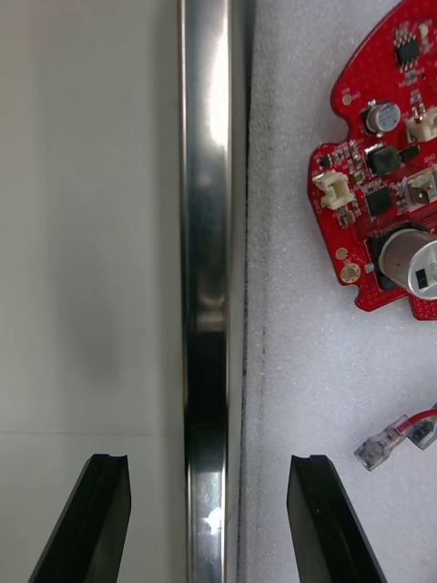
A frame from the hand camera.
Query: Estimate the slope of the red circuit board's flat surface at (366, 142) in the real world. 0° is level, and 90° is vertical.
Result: 10 degrees
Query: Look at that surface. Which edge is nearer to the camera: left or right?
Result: the left edge
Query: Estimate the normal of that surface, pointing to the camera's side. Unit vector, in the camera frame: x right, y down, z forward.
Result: [0.09, 0.37, -0.93]
